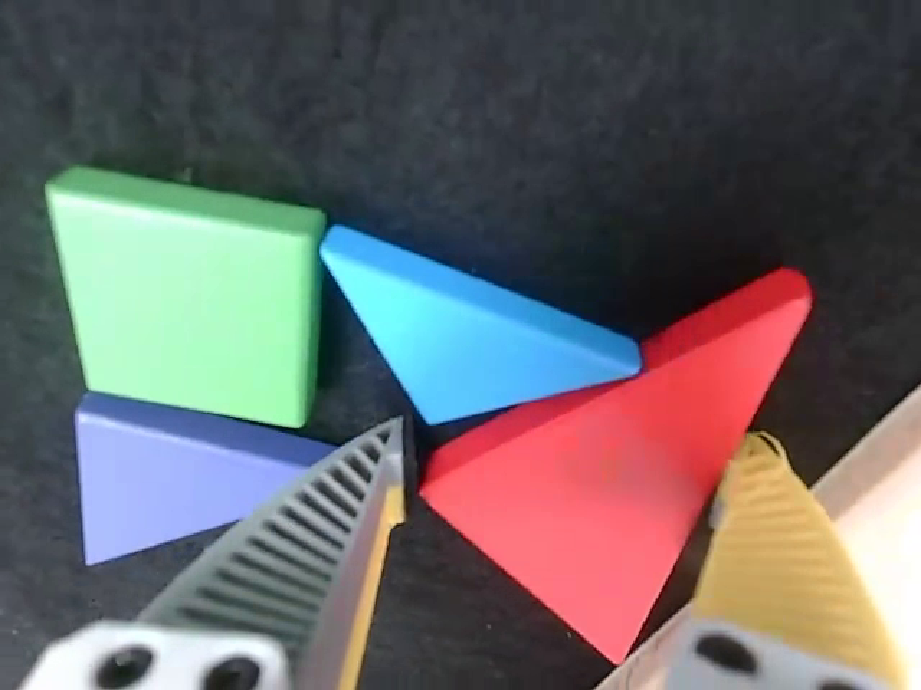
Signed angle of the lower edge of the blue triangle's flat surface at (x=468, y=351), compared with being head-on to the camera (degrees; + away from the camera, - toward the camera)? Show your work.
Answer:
Normal (right, down, forward): [-0.08, 0.65, -0.75]
Result: 41
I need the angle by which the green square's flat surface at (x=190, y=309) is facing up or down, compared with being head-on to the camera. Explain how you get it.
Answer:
Normal (right, down, forward): [-0.06, 0.60, -0.79]
Result: Down by 37 degrees.
